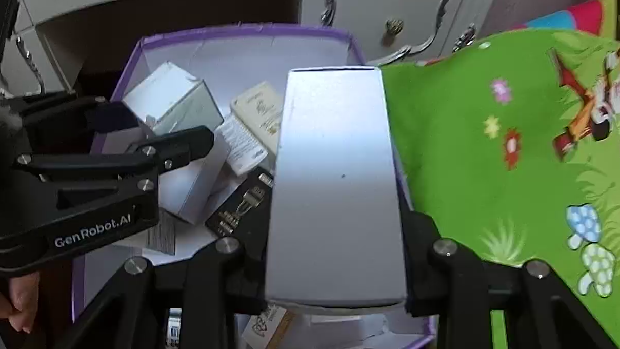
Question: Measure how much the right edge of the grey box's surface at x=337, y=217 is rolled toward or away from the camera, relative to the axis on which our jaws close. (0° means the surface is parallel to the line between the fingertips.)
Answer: 0 degrees

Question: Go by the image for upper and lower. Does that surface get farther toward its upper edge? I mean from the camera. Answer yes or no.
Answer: Yes

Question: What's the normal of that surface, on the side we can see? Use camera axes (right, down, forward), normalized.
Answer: (-0.06, -0.48, -0.87)

